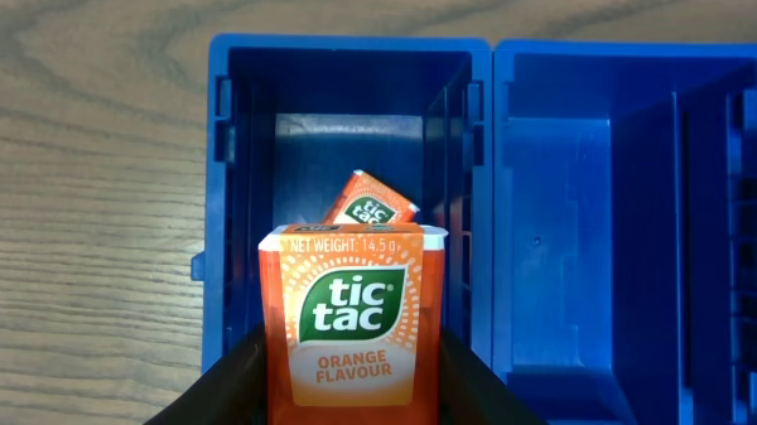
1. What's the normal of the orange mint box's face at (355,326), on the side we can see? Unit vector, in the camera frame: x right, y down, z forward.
[0.06, 0.01, -1.00]
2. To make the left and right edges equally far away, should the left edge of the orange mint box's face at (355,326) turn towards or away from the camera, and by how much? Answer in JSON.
{"turn": "none", "degrees": 0}
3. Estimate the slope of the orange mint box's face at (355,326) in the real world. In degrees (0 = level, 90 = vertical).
2 degrees.
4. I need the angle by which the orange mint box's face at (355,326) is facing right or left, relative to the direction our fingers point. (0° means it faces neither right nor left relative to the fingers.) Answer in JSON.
{"direction": "right", "degrees": 3}
